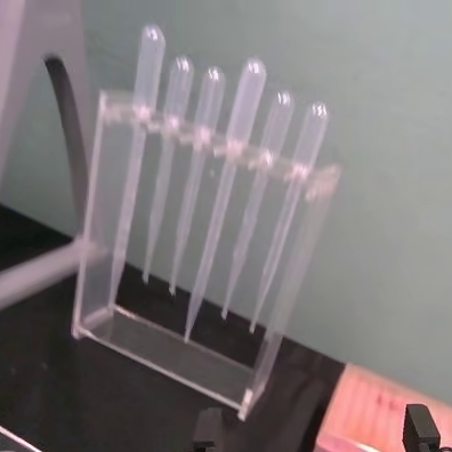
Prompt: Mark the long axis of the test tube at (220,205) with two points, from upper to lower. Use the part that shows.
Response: (257,60) and (186,341)

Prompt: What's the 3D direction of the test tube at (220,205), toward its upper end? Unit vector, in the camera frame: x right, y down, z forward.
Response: x=0.24, y=-0.88, z=-0.41

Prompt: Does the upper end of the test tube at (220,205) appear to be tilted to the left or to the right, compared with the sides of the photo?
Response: To the right.

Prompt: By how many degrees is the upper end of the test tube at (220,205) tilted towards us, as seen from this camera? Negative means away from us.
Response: 24

